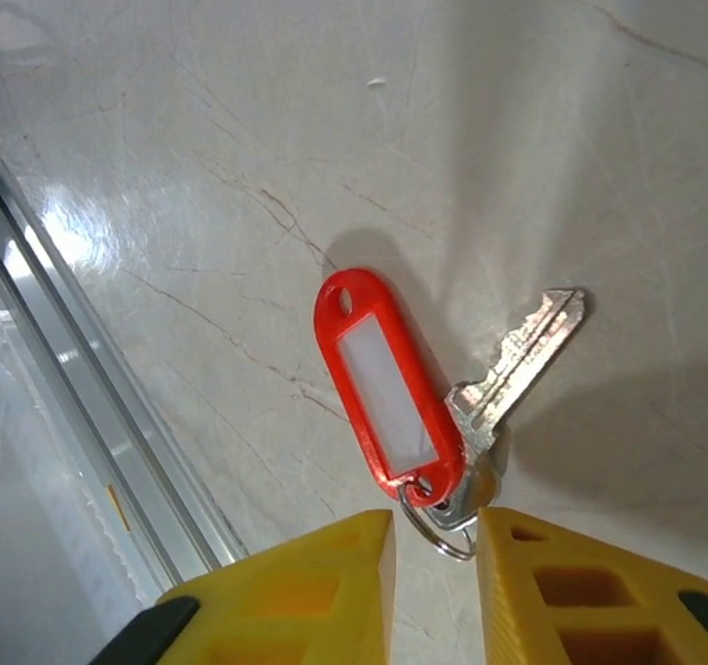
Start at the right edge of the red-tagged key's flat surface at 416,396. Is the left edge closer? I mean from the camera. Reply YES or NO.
NO
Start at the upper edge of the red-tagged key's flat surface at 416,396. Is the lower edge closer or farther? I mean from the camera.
farther
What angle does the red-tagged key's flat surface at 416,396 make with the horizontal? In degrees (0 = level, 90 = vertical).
3 degrees
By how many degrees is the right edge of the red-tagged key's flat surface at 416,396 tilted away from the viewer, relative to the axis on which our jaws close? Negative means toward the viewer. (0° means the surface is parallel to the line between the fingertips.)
-39
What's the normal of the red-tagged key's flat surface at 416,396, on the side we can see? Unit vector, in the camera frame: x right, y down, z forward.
x=-0.72, y=0.18, z=-0.66
